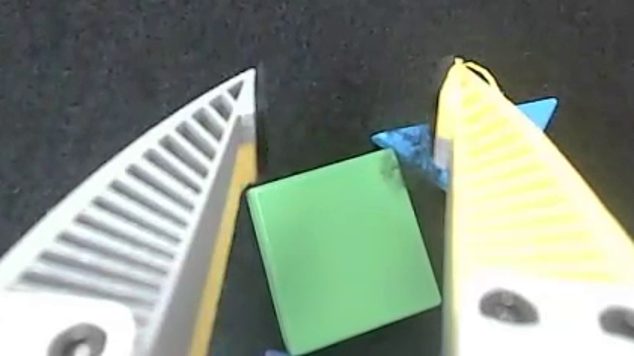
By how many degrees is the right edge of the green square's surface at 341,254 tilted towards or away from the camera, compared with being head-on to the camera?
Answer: away from the camera by 12 degrees
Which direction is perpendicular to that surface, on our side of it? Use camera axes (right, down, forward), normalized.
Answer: x=0.17, y=-0.10, z=-0.98
